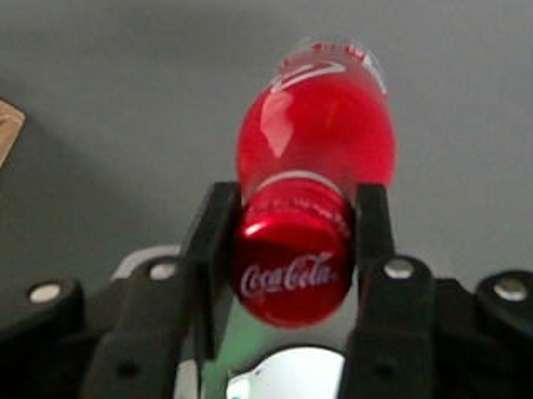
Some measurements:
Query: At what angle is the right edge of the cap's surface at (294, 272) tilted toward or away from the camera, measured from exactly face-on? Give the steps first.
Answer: Normal (right, down, forward): (-0.12, 0.44, -0.89)
Result: 5° toward
